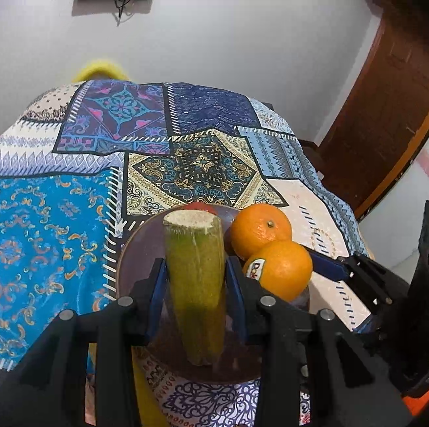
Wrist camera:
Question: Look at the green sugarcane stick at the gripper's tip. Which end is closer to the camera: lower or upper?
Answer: upper

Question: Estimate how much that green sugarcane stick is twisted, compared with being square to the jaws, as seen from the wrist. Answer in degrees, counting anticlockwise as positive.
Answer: 4

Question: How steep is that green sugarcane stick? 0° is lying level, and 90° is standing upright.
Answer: 48°

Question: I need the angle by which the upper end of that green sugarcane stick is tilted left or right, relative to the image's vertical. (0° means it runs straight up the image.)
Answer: left by 5°

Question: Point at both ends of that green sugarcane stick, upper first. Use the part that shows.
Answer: (189, 209) and (203, 365)

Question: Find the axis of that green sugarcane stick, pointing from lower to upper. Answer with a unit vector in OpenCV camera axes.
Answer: (-0.05, -0.98, -0.20)

